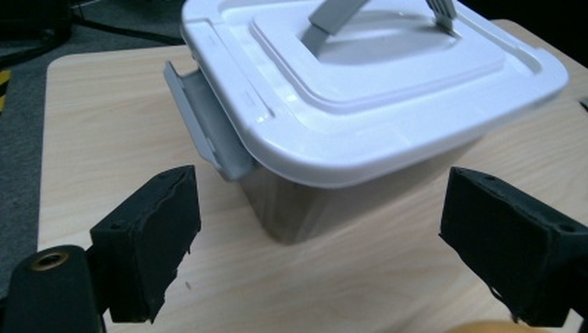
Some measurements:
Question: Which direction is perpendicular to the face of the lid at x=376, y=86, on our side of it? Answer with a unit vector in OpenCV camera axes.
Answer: [0.14, -0.57, -0.81]

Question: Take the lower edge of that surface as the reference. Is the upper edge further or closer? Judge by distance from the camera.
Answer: further

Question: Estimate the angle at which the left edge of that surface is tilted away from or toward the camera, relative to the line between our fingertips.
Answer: 8 degrees toward

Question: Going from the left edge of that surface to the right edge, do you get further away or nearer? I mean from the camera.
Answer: further away

